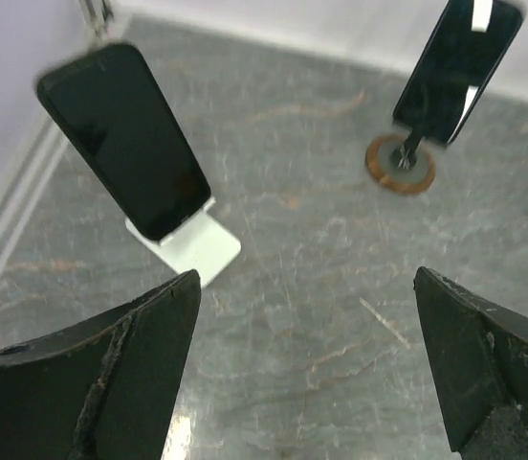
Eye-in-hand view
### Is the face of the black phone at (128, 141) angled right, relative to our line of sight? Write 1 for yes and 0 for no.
1

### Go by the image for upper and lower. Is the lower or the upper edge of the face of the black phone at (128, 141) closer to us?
Upper.

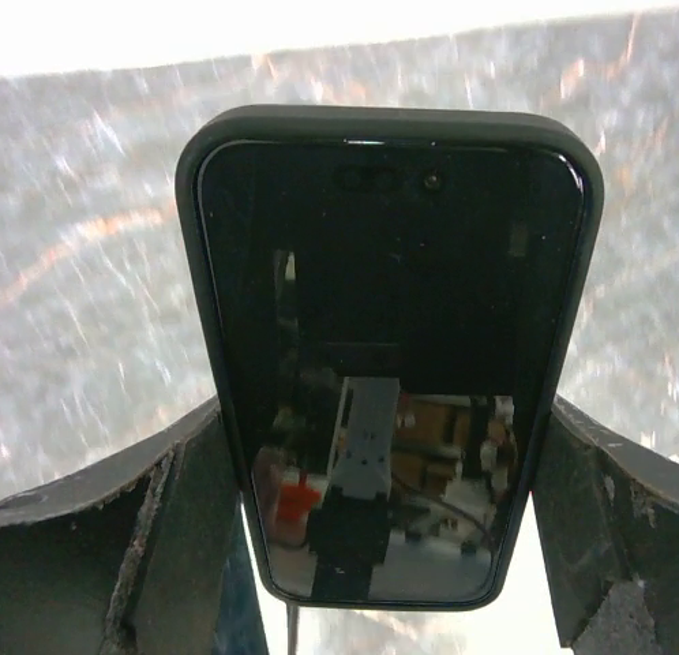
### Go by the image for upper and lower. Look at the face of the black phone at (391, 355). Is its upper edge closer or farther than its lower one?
Closer.

